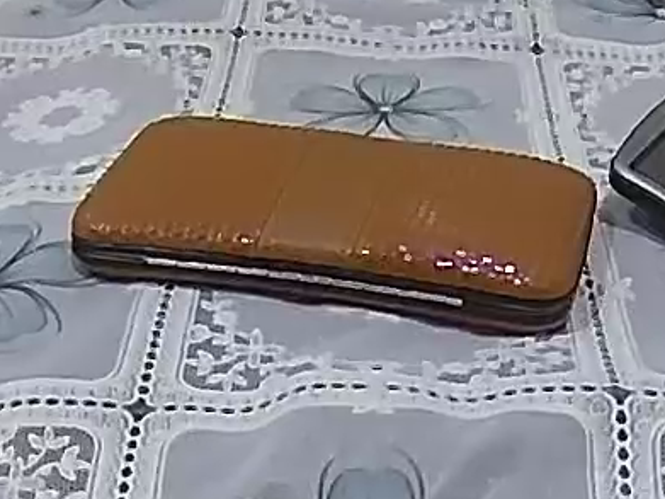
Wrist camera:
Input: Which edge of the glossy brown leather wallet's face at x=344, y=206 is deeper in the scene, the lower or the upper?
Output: Upper.
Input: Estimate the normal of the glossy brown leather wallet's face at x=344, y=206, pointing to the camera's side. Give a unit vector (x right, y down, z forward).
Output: [-0.02, -0.82, -0.57]
